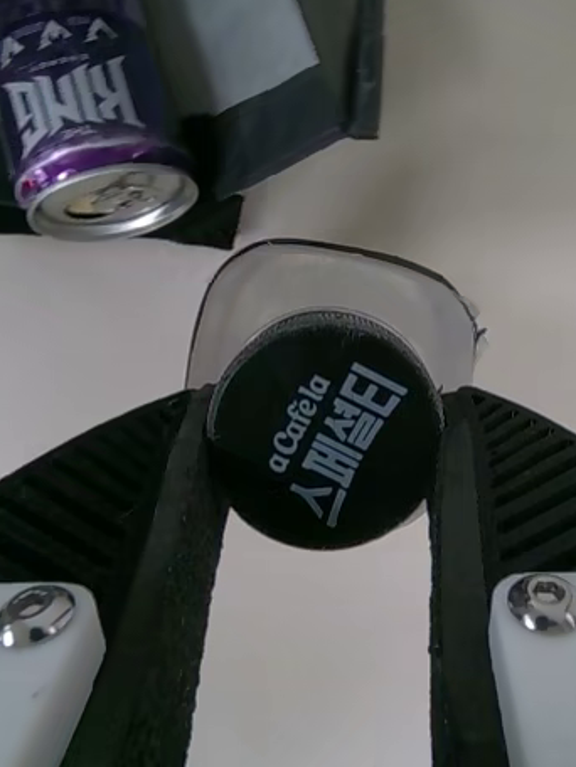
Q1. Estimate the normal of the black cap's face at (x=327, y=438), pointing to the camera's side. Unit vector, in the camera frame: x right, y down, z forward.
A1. x=-0.13, y=0.26, z=-0.96

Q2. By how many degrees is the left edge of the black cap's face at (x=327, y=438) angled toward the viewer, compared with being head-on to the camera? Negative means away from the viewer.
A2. -5

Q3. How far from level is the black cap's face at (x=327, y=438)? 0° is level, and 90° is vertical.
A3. 13°

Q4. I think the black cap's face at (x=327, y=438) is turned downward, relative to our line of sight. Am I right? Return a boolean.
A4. true

